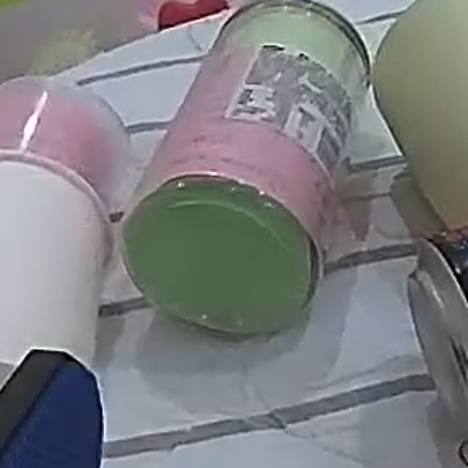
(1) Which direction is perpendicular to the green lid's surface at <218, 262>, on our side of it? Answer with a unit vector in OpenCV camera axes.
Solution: [-0.22, 0.54, -0.82]
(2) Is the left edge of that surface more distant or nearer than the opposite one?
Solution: more distant
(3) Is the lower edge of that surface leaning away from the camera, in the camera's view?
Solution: yep
